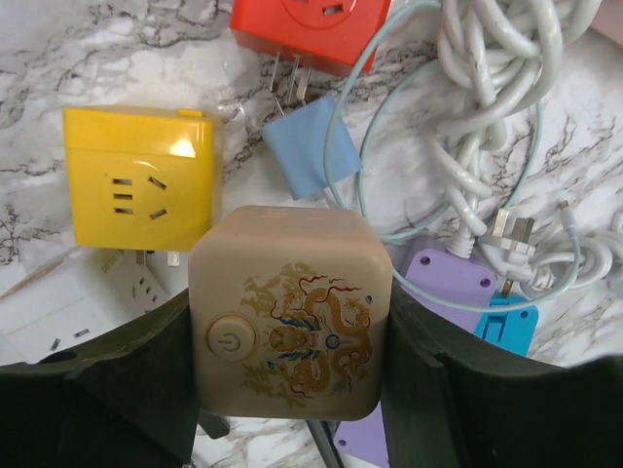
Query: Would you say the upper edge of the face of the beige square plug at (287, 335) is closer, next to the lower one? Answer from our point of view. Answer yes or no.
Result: yes
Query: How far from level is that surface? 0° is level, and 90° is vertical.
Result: 15 deg
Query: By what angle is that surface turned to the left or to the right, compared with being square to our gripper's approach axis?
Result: left by 2 deg
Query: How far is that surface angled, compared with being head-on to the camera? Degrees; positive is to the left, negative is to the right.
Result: 6
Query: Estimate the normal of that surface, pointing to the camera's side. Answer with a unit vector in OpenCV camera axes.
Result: (-0.04, 0.14, -0.99)
